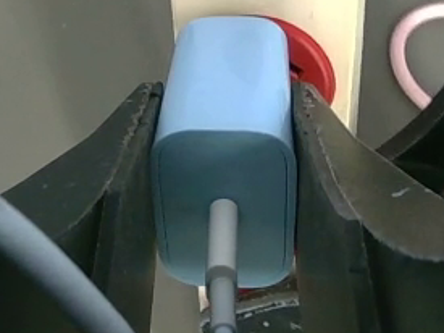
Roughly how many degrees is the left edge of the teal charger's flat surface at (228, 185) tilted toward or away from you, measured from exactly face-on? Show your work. Normal (right, down, forward): [-0.04, 0.57, -0.82]
Result: 2 degrees away
